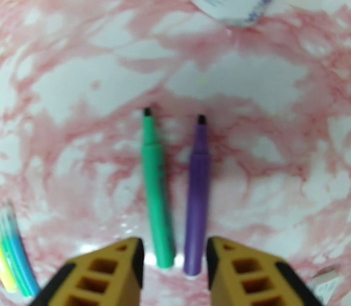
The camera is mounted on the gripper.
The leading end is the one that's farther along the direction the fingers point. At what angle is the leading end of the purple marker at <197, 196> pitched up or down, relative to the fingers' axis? 60° up.
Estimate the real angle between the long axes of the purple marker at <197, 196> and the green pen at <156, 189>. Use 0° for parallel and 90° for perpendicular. 9°.
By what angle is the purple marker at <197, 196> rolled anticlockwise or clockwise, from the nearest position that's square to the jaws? 4° clockwise.
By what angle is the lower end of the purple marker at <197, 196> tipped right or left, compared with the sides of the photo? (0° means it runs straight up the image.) 4° left.
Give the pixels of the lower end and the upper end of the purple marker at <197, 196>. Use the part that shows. <191, 275> and <201, 115>
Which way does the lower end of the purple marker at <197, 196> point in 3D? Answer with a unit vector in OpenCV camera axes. [-0.04, 1.00, 0.00]
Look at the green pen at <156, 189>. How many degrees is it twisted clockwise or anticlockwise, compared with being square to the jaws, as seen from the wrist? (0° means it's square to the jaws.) 6° anticlockwise.
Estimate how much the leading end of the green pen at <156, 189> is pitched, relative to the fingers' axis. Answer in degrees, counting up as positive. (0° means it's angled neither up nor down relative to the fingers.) 61
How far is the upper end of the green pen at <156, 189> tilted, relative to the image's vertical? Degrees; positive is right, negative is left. -7
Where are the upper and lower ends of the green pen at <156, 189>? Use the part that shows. <148, 107> and <167, 267>
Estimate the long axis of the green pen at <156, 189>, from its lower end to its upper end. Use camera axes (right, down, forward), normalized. [-0.11, -0.99, 0.00]
